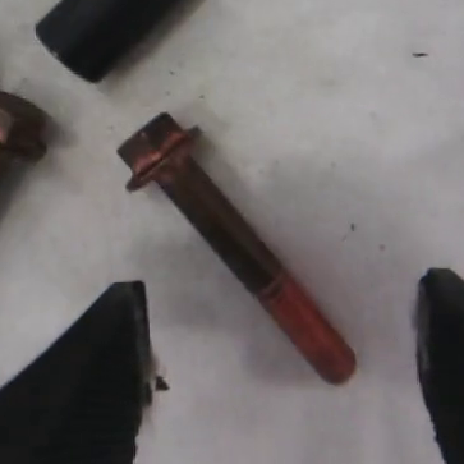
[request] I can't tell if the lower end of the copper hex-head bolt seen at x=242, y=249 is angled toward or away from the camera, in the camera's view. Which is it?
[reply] away from the camera
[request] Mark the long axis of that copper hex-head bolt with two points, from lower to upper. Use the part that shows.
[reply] x=349, y=377 and x=141, y=129
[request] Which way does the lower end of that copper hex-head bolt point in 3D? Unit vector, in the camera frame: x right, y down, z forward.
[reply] (0.64, 0.75, 0.17)
